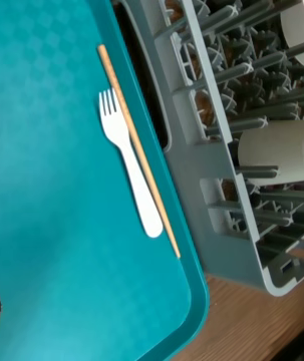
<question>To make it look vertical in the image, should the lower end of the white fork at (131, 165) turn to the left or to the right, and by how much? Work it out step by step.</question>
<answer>Ends: lower (158, 236); upper (103, 91)
Result: Turn it left by 21°</answer>
